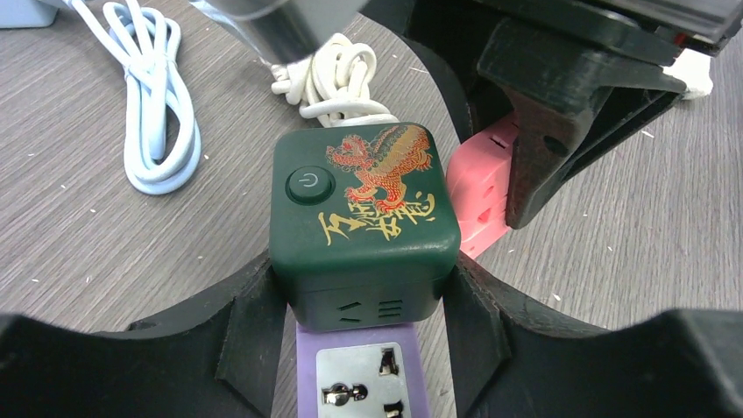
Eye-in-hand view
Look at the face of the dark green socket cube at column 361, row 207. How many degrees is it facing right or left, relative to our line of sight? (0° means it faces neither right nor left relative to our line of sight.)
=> 3 degrees left
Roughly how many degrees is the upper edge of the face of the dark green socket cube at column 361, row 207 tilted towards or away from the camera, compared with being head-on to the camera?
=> 33 degrees away
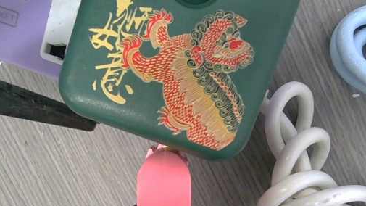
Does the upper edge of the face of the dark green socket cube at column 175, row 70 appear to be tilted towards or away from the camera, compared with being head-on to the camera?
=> away
